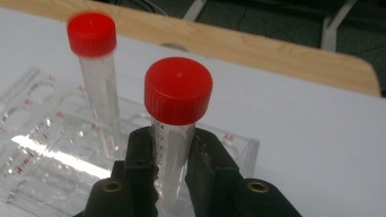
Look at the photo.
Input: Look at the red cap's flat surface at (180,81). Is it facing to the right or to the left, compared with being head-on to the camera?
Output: to the right
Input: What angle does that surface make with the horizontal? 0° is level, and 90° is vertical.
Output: 3°
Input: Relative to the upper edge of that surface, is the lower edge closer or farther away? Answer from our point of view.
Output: closer
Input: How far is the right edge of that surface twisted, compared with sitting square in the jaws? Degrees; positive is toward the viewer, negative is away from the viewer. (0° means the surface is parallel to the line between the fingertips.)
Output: -2
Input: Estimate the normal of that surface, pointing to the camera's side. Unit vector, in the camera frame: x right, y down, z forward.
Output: (0.20, -0.63, -0.75)
